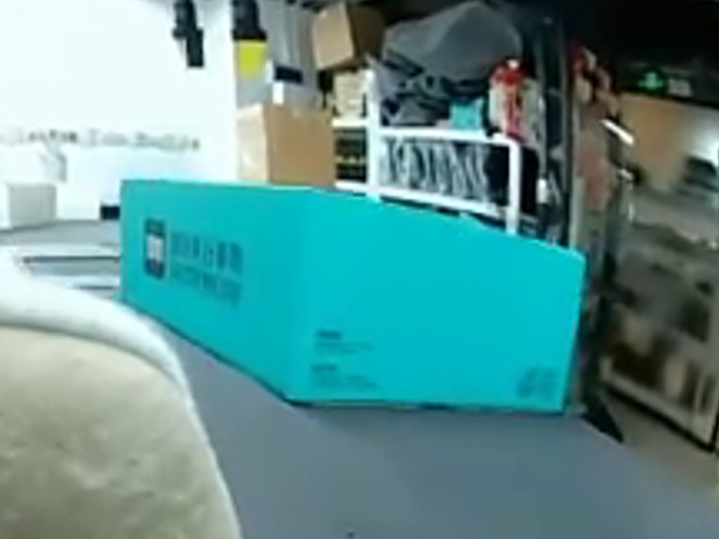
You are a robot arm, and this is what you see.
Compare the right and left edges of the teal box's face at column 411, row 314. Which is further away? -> Right.
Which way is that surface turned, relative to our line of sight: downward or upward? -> Down.
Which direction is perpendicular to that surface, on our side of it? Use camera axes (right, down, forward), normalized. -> x=0.59, y=0.16, z=-0.79
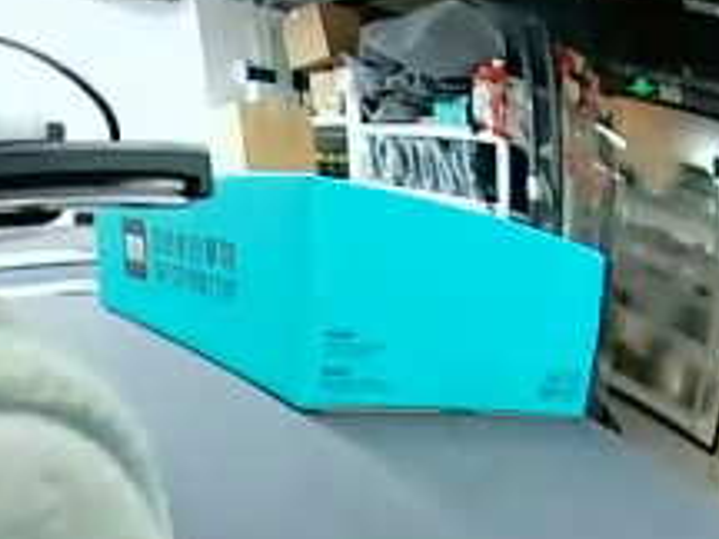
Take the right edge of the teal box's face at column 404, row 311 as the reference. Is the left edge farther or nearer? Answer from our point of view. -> Nearer.
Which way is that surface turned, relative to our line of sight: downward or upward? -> Down.
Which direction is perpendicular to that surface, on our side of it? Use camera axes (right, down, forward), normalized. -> x=0.60, y=0.15, z=-0.78
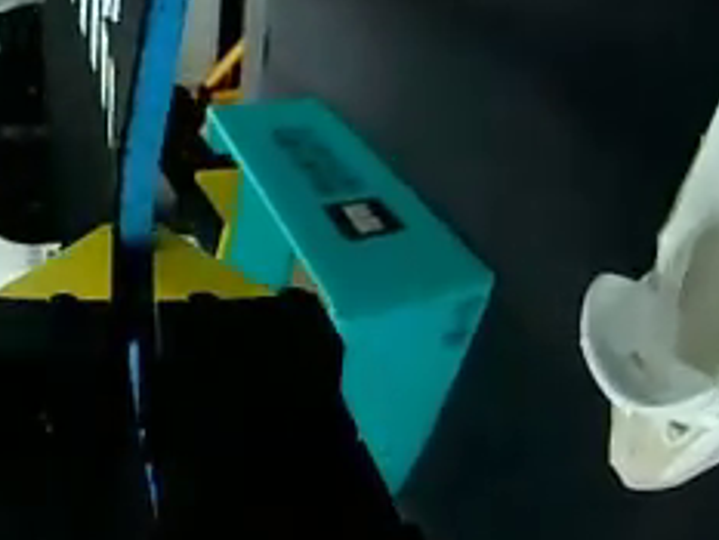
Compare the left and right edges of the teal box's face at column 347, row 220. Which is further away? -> Right.
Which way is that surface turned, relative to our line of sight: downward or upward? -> Up.
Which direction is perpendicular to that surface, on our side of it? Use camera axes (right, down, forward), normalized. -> x=0.14, y=-0.78, z=-0.61
